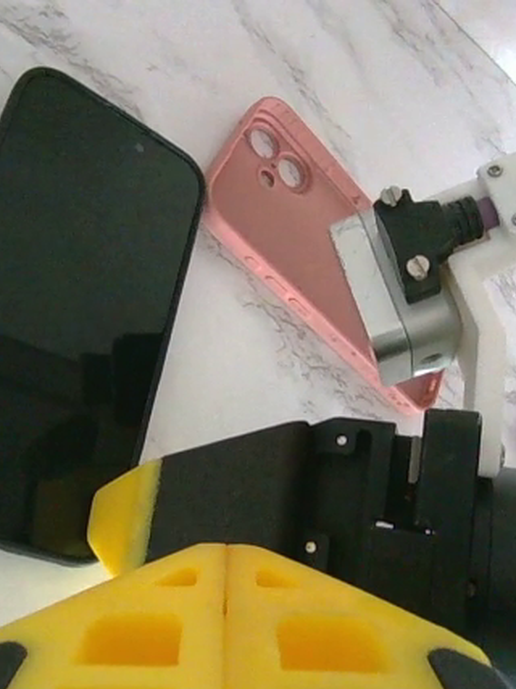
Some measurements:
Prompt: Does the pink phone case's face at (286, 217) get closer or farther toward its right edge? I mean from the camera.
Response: Farther.

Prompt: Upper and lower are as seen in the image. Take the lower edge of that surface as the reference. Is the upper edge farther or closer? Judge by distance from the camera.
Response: Farther.

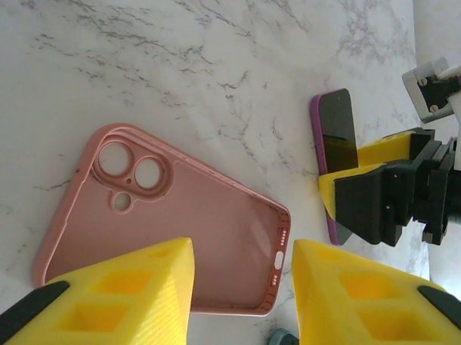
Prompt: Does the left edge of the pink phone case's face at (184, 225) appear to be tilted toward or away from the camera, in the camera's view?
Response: Toward.

